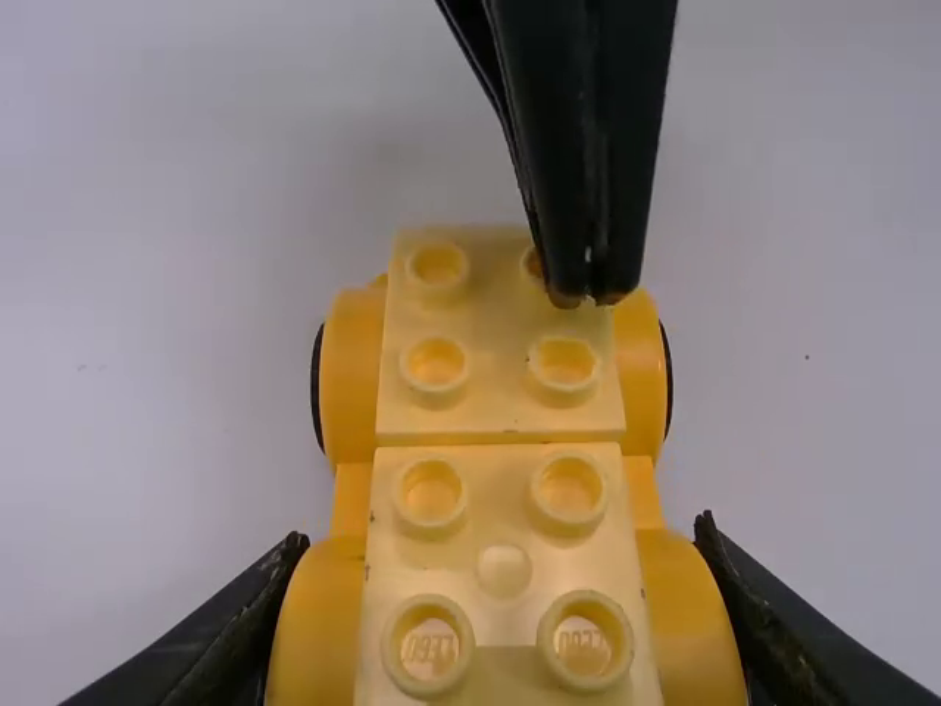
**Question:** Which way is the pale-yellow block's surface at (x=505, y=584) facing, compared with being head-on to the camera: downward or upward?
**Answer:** up

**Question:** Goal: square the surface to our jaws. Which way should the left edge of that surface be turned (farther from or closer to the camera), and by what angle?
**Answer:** turn it farther from the camera by 1 degree

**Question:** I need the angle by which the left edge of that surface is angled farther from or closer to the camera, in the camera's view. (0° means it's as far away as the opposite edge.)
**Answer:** closer by 3 degrees

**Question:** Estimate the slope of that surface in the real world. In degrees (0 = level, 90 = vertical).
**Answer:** 3 degrees

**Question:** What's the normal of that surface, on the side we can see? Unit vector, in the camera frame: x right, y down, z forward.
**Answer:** [0.00, -0.54, -0.84]

